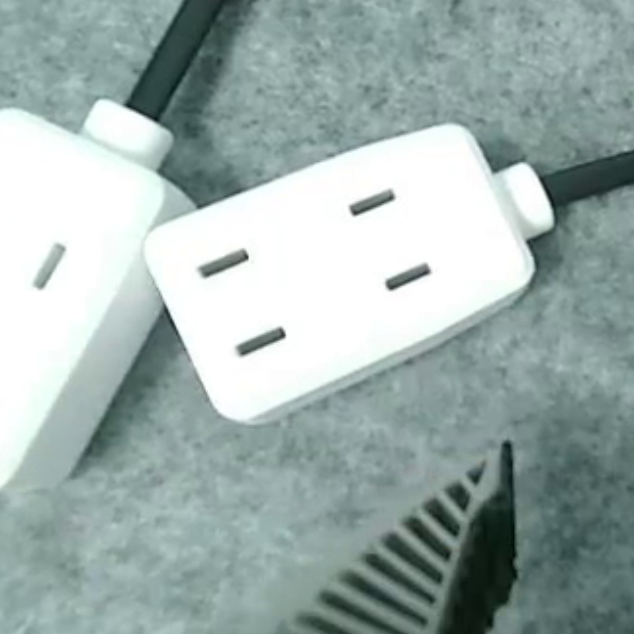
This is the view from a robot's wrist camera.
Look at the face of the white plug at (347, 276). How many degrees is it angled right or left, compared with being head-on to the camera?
left by 3 degrees
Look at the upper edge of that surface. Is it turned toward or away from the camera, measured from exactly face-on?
away
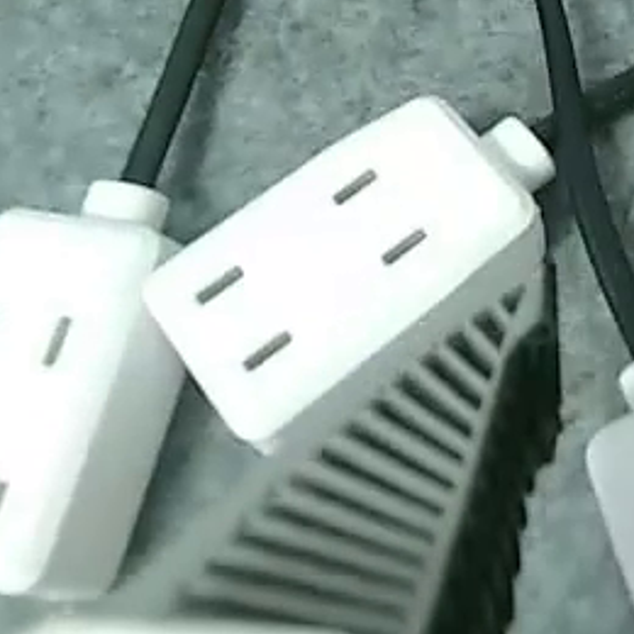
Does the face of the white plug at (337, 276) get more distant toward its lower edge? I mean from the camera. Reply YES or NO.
NO
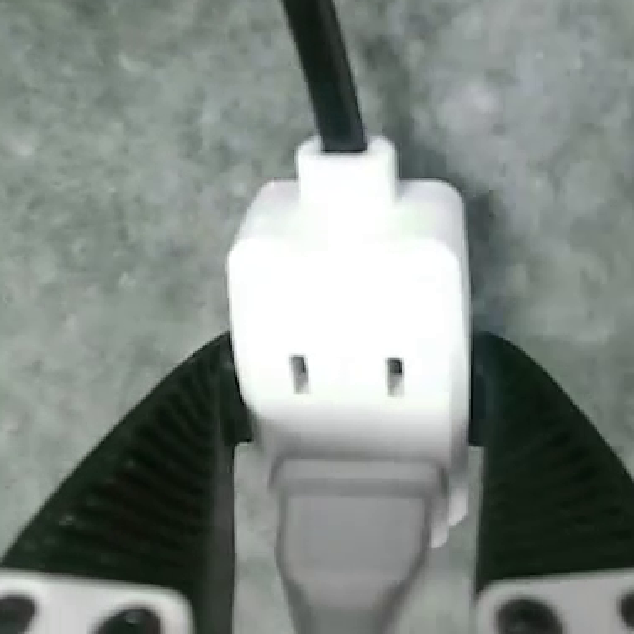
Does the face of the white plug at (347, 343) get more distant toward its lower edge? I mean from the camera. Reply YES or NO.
YES
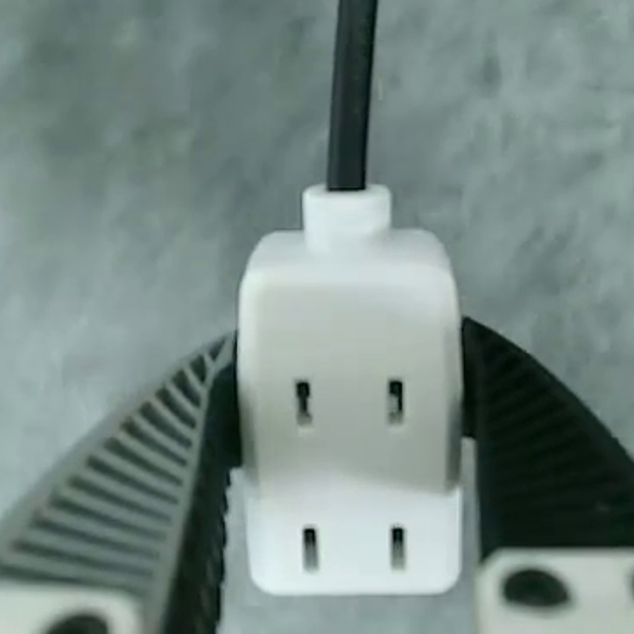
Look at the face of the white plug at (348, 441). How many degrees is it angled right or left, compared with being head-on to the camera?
left by 2 degrees
